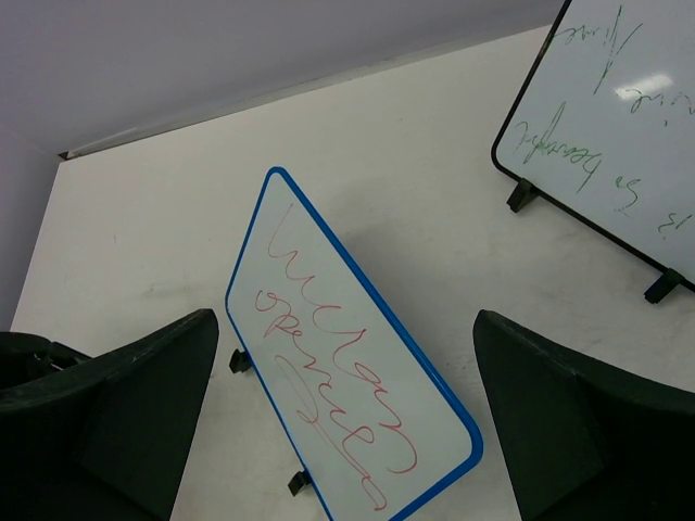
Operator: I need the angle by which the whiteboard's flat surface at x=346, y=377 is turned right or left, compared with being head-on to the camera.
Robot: left by 53°
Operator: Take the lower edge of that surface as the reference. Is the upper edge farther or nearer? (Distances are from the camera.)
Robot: nearer
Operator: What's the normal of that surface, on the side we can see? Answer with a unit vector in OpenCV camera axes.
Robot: (-0.77, 0.10, -0.64)
